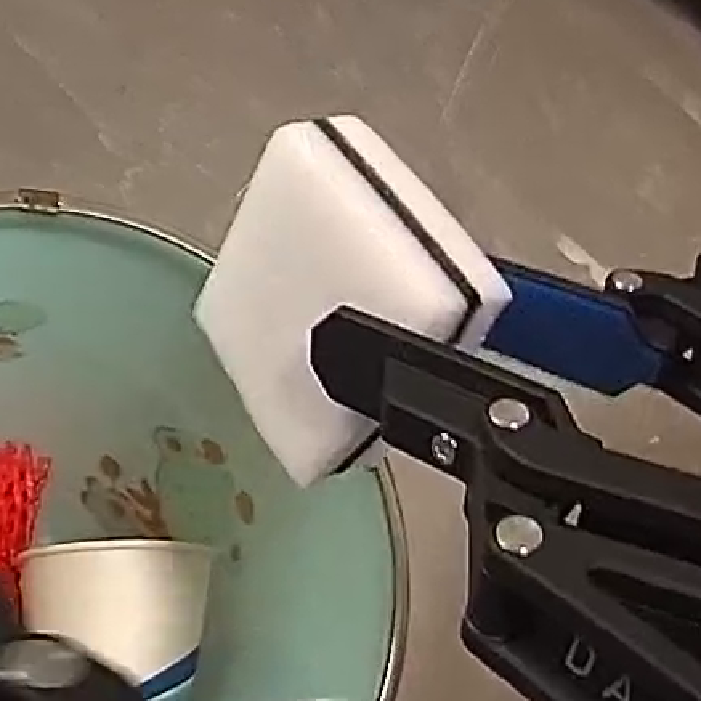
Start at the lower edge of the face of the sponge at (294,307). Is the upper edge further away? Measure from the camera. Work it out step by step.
Normal (right, down, forward): [-0.67, 0.28, -0.69]
Result: no
